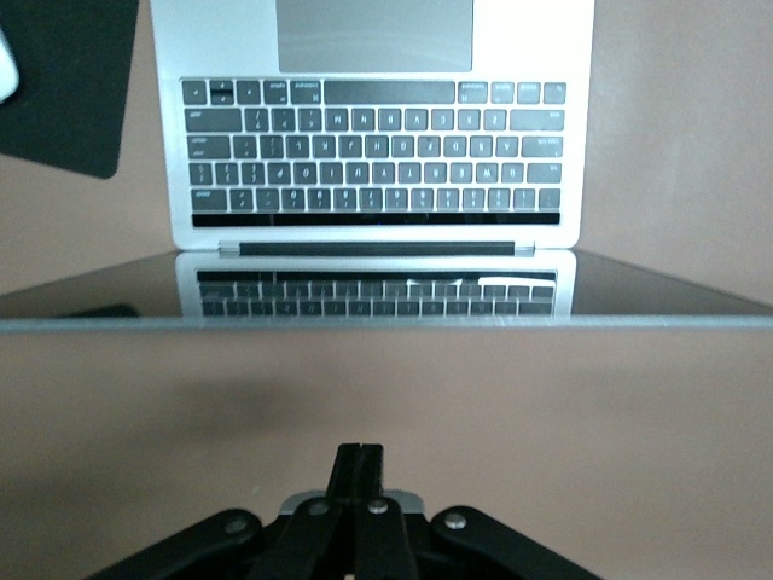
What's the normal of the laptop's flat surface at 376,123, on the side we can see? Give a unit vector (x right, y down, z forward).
(0.02, 0.17, -0.98)
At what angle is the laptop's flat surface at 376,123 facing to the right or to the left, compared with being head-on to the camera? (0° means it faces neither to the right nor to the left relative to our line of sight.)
0 degrees
